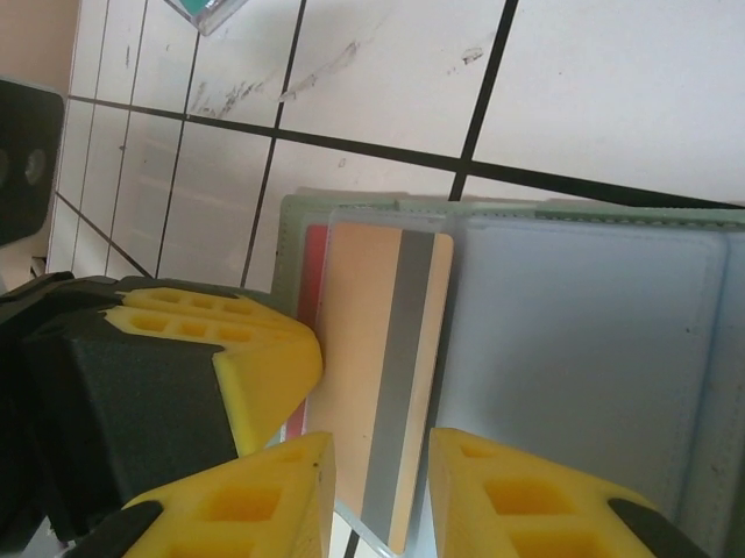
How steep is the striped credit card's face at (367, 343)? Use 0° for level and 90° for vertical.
3°
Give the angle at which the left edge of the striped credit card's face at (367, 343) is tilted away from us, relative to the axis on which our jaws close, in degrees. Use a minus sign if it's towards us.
46
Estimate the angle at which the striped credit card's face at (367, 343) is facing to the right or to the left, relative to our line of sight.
Left by 48°
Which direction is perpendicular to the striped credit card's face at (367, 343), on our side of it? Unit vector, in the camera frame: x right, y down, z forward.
(-0.73, -0.07, -0.68)
